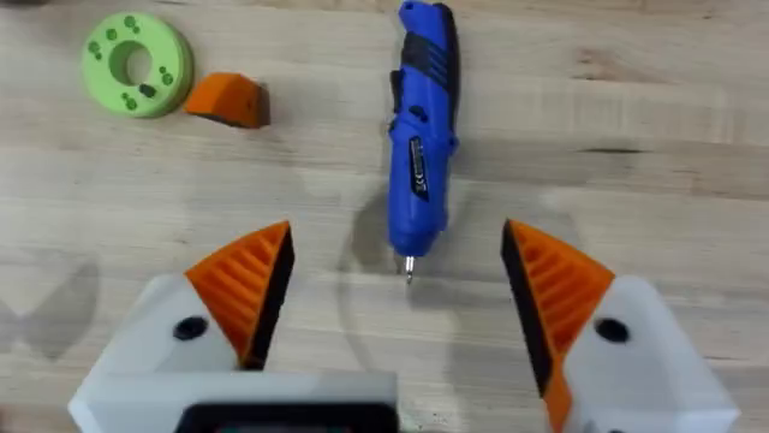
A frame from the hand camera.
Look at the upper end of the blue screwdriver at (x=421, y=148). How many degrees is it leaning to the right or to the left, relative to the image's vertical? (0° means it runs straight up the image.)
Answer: 5 degrees right.
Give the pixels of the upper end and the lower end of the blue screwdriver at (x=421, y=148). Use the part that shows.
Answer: (x=434, y=1) and (x=410, y=283)
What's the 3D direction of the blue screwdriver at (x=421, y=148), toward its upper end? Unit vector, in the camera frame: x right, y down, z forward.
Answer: (0.08, -1.00, -0.04)
